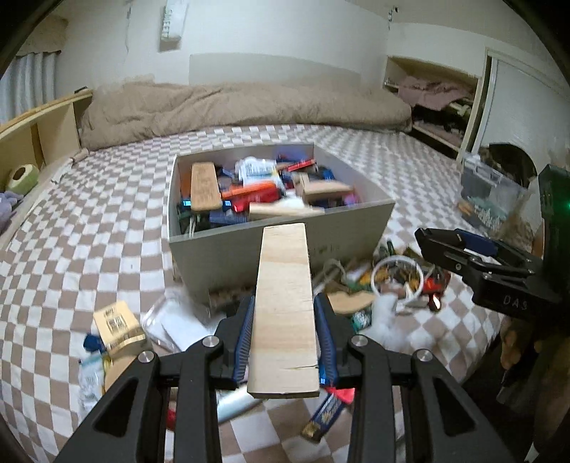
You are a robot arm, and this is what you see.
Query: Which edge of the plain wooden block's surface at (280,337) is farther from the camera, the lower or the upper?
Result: The upper edge
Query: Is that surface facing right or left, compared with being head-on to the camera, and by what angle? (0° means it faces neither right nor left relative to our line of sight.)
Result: 2° left
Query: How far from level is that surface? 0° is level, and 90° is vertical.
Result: 6°
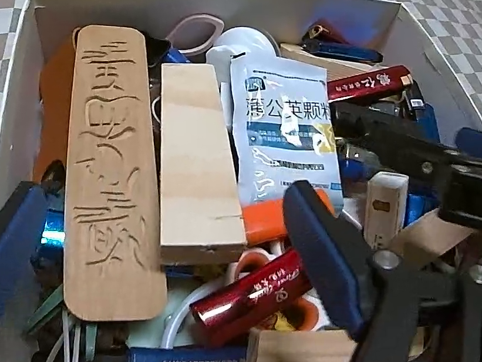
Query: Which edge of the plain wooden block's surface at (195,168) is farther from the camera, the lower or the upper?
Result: The upper edge
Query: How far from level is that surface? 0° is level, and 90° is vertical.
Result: 16°
